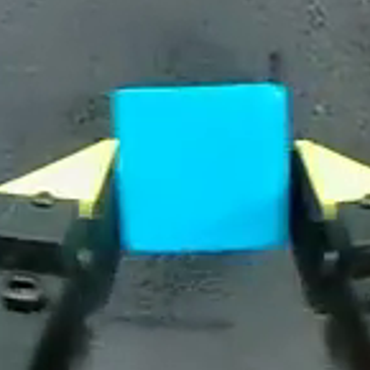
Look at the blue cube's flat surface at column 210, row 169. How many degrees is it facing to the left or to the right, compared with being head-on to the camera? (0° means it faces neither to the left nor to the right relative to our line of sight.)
0 degrees
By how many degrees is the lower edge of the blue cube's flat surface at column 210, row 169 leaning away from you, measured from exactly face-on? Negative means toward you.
6
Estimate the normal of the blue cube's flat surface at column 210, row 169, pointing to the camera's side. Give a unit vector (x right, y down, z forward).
x=-0.04, y=0.13, z=-0.99
